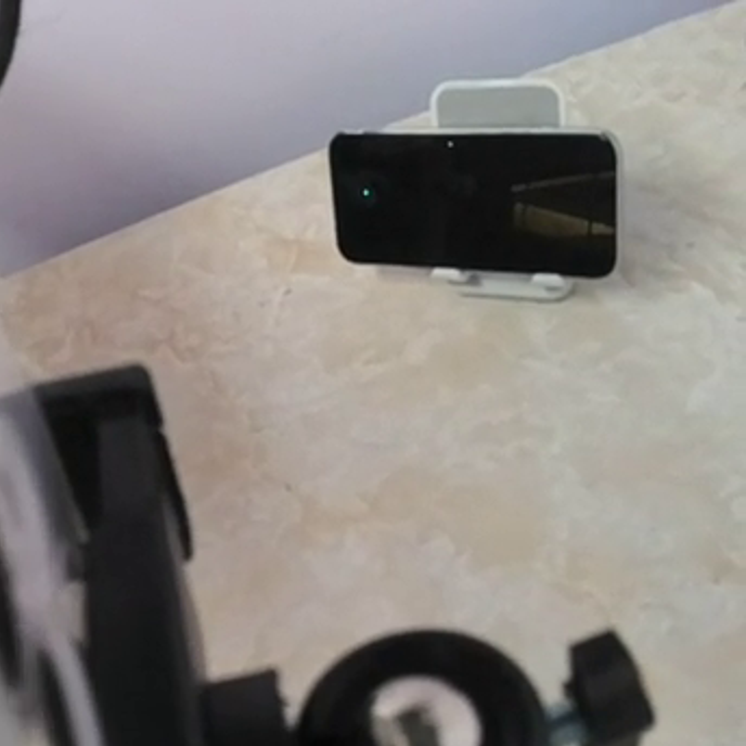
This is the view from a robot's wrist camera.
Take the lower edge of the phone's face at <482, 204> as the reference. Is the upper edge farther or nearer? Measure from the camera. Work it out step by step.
Normal (right, down, forward): x=-0.39, y=0.41, z=-0.82
Result: Nearer.
